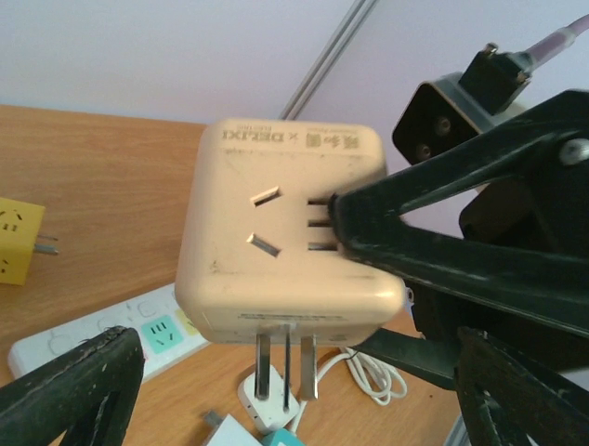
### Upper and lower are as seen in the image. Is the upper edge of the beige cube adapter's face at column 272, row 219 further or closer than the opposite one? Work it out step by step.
Normal (right, down, forward): [0.06, -0.45, -0.89]
Result: Further

